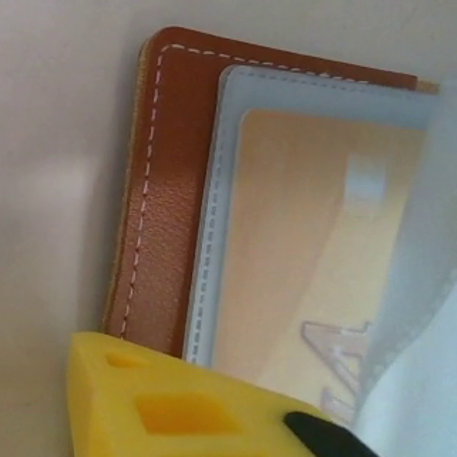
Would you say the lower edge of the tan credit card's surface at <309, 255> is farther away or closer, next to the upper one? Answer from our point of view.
farther away

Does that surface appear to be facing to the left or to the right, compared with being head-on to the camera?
right

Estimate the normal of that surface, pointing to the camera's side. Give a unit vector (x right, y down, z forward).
x=0.58, y=0.21, z=-0.79

